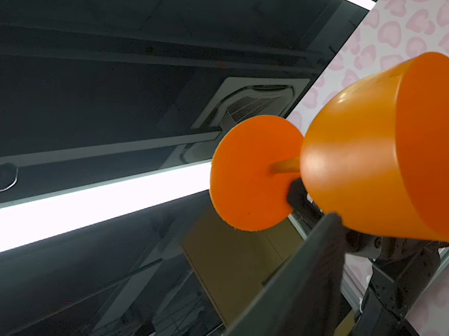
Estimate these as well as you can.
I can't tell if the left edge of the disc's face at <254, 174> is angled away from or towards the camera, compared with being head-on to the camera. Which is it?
towards

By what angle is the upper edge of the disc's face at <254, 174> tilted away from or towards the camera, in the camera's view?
7° towards

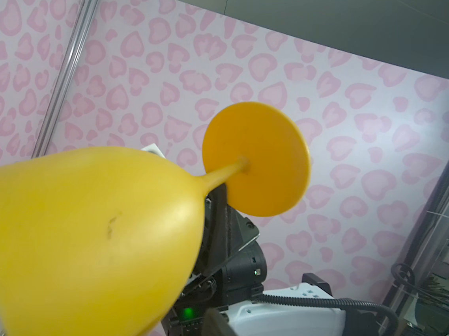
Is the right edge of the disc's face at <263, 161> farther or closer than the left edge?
closer

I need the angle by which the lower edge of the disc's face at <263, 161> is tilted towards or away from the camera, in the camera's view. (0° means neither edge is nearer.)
8° away

